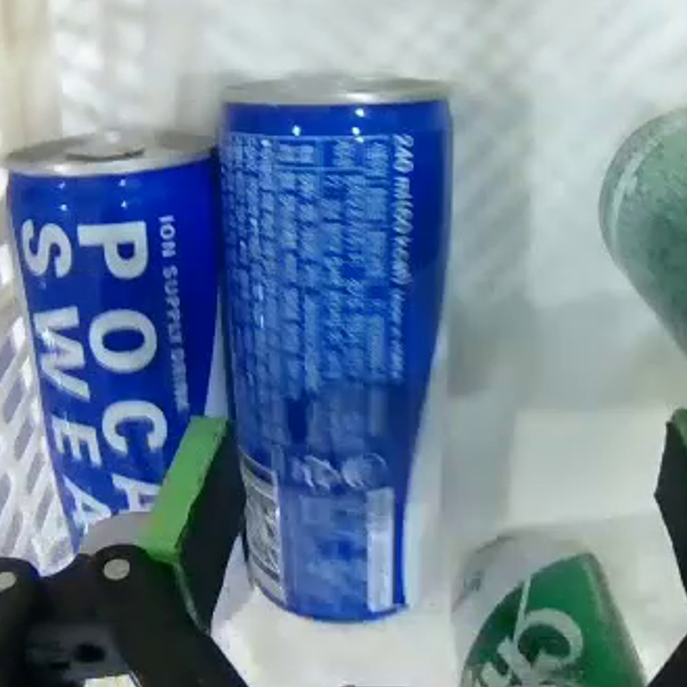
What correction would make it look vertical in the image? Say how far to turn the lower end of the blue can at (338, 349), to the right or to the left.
0 deg
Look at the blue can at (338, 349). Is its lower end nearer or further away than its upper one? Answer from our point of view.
further away
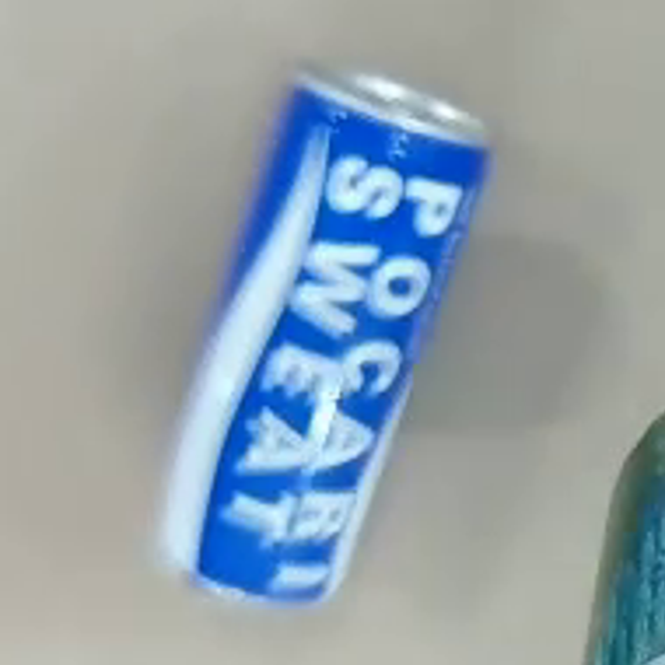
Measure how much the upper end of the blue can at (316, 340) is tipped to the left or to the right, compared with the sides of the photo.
right by 17 deg
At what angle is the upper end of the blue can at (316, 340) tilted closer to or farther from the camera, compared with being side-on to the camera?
closer by 21 deg
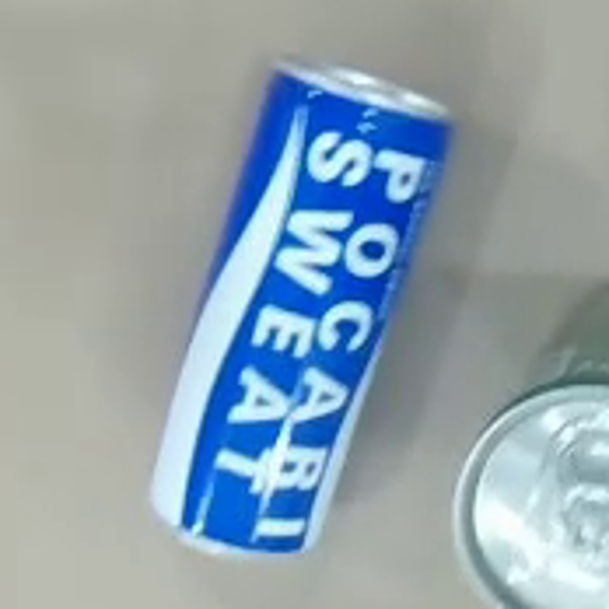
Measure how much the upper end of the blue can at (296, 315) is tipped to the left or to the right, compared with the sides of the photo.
right by 16 deg
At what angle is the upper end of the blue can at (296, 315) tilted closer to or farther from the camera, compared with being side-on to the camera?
closer by 15 deg
